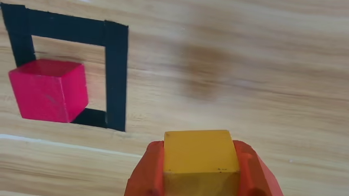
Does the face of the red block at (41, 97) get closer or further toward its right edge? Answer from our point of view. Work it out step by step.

Normal (right, down, forward): [-0.10, 0.37, -0.92]
Result: Closer

